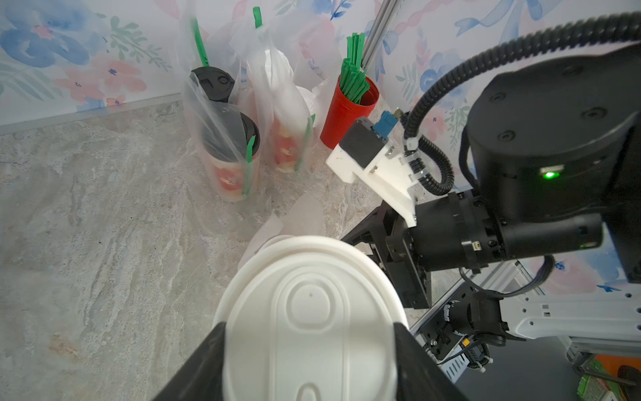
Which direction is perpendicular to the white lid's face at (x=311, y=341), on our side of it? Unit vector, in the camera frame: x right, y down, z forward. x=0.10, y=-0.27, z=-0.96
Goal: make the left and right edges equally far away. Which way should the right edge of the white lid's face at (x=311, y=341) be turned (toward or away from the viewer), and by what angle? turn it 4 degrees toward the viewer
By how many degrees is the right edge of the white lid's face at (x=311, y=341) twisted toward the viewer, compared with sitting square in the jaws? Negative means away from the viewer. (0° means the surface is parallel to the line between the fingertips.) -5
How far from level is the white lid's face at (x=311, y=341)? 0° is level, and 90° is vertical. 14 degrees
